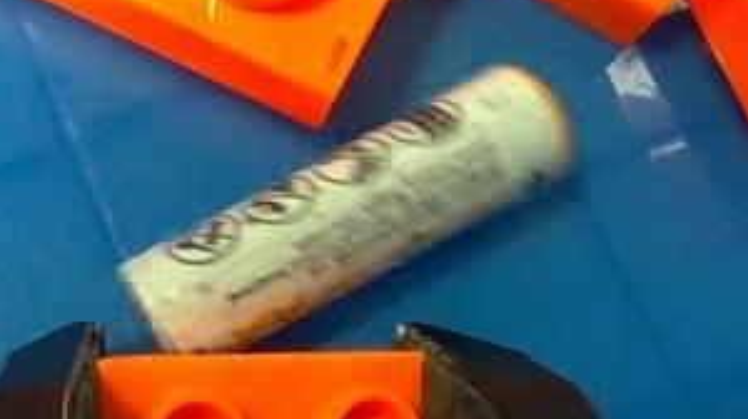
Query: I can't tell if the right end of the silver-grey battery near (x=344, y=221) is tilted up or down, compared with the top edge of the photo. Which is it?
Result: up
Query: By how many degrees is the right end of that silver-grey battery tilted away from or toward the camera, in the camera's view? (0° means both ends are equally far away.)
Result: 18° away
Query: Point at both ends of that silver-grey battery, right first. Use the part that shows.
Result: (x=557, y=100) and (x=150, y=331)
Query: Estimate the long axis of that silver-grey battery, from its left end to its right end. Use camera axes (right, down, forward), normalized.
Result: (0.82, -0.47, 0.33)
